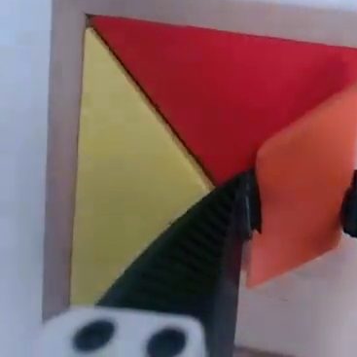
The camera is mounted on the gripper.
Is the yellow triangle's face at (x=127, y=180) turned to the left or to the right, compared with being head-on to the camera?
left

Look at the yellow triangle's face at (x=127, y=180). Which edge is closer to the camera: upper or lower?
upper

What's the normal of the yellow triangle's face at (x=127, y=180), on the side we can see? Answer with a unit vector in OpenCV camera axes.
[-0.46, 0.28, -0.84]

